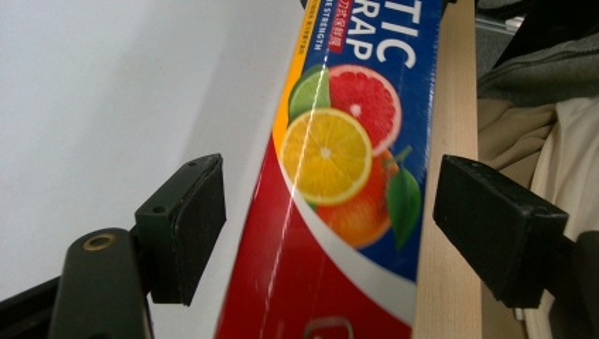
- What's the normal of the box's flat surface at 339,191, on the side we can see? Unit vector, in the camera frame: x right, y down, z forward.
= x=0.03, y=-0.29, z=-0.96
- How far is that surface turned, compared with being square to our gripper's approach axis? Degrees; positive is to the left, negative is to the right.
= -2
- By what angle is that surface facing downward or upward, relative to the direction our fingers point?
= upward by 34°
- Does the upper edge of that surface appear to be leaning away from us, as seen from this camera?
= yes
